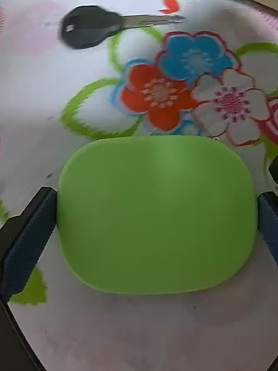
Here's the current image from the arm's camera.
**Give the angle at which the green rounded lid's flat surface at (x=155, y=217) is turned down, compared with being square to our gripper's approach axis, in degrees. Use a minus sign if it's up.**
-33

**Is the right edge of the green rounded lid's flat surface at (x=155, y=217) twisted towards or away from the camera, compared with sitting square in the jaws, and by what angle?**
0 deg

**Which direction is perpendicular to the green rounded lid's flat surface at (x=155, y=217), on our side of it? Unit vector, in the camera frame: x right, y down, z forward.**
[-0.04, -0.05, -1.00]

